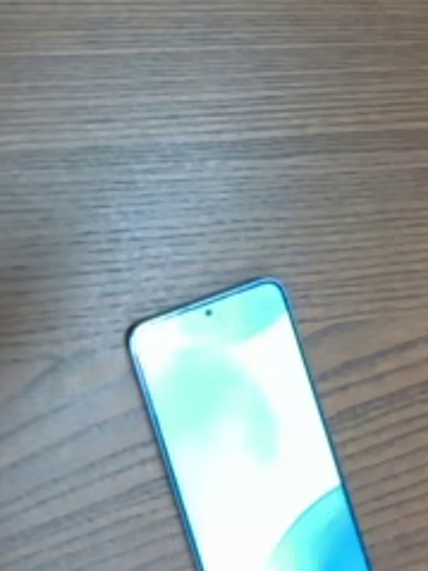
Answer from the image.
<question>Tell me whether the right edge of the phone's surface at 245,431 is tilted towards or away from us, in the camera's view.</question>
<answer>away</answer>
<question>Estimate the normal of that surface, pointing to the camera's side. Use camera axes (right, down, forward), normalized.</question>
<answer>x=0.26, y=0.06, z=-0.96</answer>
